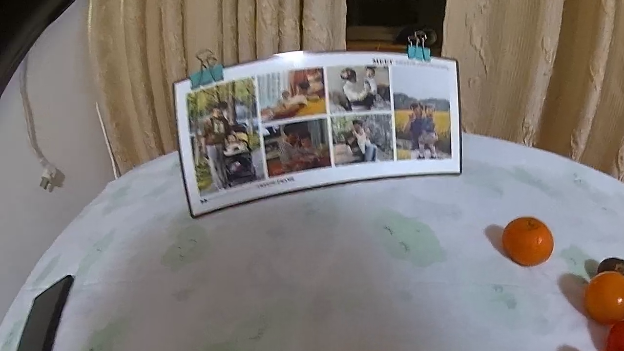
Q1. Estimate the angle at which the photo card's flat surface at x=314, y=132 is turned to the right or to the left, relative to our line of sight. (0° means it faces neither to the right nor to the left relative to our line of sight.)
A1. 8 degrees to the right.

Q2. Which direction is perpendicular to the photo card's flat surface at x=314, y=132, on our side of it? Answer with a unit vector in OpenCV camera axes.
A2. [0.13, 0.06, -0.99]

